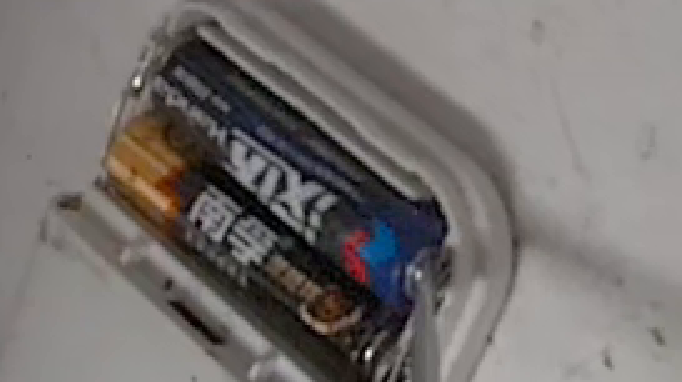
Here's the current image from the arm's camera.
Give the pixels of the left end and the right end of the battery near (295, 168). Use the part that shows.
(159, 55) and (427, 279)

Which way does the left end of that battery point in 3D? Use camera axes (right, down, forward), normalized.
x=-0.68, y=-0.53, z=0.51

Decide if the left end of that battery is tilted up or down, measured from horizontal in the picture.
Up.

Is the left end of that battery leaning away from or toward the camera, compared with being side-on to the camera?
Away from the camera.

